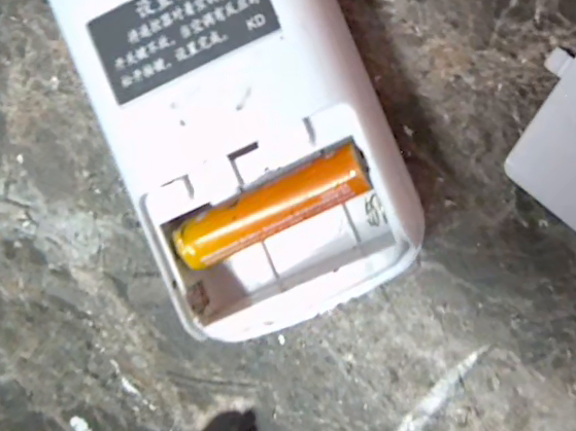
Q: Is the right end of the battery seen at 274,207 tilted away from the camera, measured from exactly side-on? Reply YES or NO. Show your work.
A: Ends: right 363,163; left 178,254
Axis, left to right (right, down, forward): x=0.83, y=-0.37, z=-0.41
Result: NO
